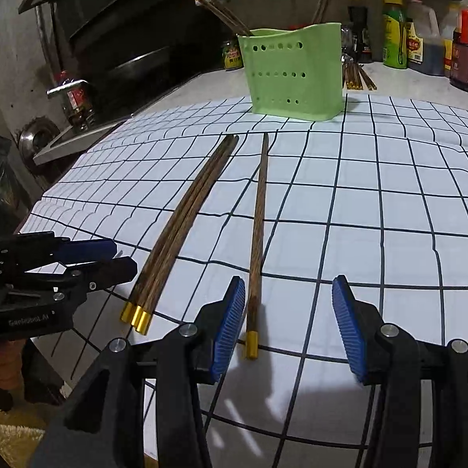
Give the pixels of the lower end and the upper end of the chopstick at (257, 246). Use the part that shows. (251, 359) and (266, 133)
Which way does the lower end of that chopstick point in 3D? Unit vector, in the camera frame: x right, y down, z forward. x=-0.12, y=0.75, z=-0.65
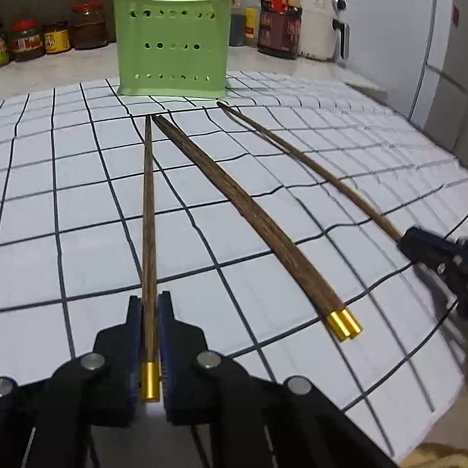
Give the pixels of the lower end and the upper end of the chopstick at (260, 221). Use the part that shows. (352, 338) and (153, 114)
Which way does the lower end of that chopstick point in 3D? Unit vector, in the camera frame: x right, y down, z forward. x=0.53, y=0.66, z=-0.54
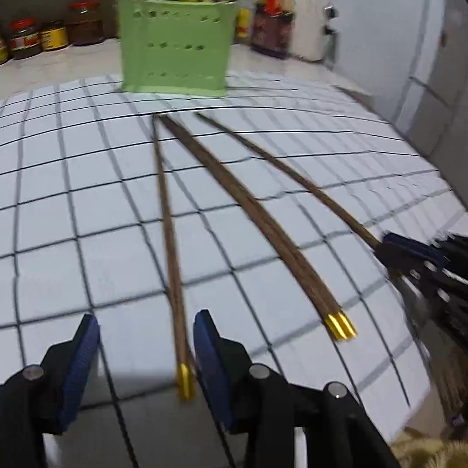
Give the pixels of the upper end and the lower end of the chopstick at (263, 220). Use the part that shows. (160, 114) and (348, 340)
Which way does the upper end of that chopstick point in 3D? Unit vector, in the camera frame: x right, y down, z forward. x=-0.54, y=-0.71, z=0.46
